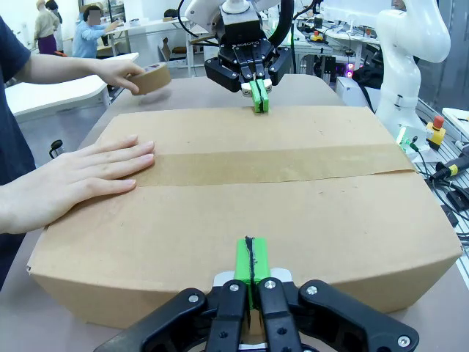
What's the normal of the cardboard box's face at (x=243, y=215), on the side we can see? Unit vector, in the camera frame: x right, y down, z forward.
[-0.03, -0.77, -0.64]

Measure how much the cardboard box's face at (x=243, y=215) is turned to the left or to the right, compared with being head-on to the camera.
Left by 1 deg

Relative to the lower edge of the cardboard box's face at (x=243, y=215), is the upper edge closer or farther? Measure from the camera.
Farther

